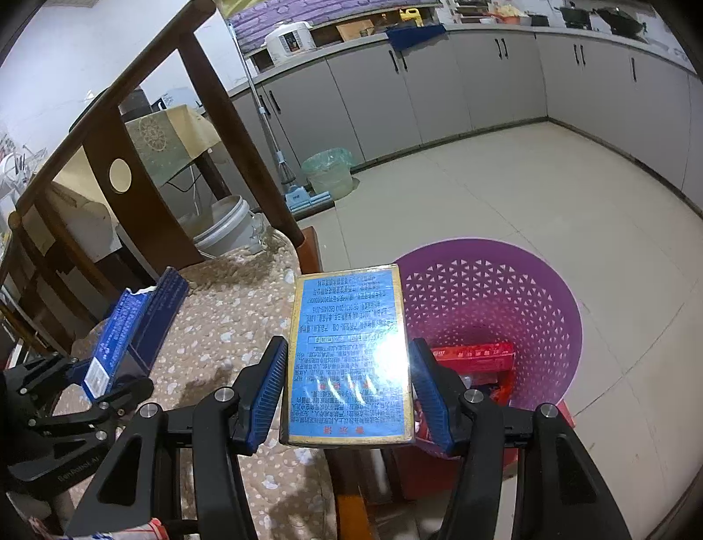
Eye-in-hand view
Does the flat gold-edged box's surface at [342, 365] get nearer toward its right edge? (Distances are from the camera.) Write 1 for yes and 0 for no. 1
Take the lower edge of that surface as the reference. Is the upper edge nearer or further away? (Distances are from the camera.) Further away
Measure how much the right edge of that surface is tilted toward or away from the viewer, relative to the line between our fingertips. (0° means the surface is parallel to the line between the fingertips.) 9 degrees toward
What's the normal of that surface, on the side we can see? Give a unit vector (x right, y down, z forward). (-0.15, -0.63, -0.76)
